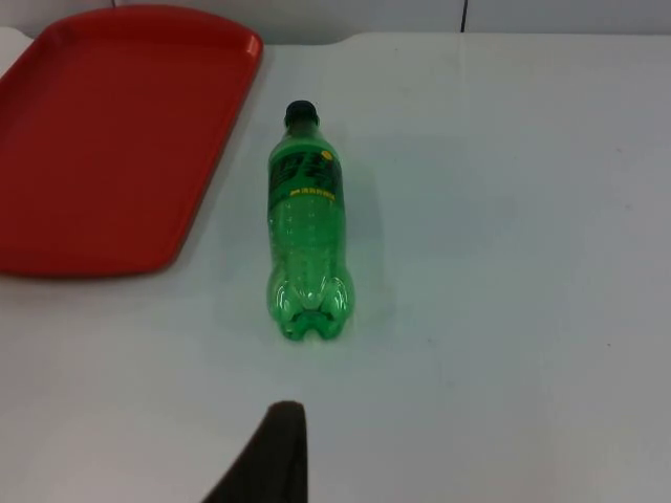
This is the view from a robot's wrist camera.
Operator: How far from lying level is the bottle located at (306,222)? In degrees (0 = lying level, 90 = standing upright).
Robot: 7°.
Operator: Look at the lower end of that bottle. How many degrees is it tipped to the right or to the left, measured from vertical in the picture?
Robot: To the right by 2°.
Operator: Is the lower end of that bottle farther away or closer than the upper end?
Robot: Closer.
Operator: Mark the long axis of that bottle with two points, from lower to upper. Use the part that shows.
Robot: (309,339) and (302,101)
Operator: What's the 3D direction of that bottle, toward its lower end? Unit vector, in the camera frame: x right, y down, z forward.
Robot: x=0.05, y=0.82, z=-0.57
